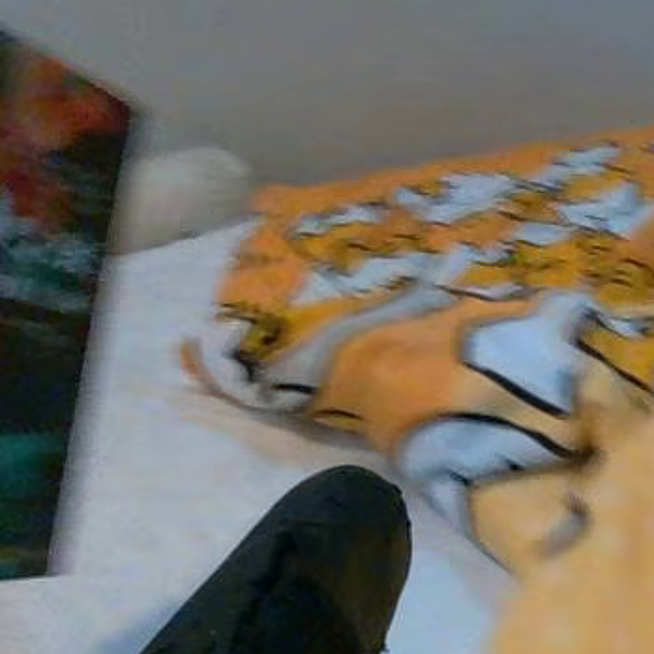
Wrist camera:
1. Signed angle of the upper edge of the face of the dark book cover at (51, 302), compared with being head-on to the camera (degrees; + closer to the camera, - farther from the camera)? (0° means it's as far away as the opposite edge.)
4
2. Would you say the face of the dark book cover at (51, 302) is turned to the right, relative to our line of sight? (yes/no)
Yes
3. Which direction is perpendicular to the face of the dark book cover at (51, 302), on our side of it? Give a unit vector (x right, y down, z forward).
x=0.65, y=0.09, z=-0.75
